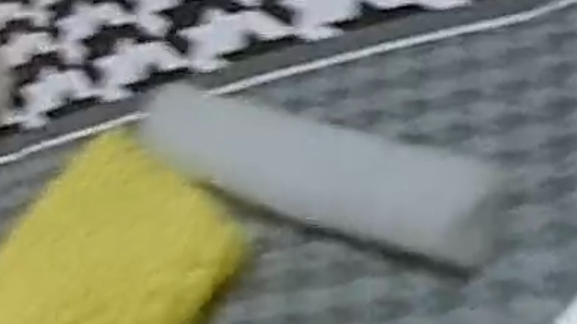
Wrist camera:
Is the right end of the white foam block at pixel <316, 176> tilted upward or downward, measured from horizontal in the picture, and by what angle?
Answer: Down by 17°.
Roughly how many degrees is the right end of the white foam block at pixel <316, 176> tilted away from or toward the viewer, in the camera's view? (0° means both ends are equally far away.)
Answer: Toward by 43°.
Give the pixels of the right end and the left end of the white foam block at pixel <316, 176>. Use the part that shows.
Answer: <498, 232> and <137, 119>
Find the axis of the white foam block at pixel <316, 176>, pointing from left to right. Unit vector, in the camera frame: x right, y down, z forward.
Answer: [0.71, 0.22, -0.67]
